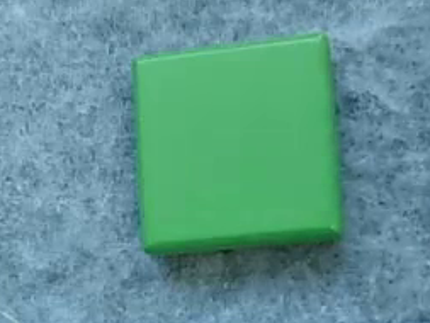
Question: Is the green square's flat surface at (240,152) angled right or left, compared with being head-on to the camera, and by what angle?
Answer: Left by 11 degrees

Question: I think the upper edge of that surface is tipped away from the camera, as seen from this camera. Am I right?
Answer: Yep

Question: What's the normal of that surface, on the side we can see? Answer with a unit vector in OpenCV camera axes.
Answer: [-0.22, -0.22, -0.95]

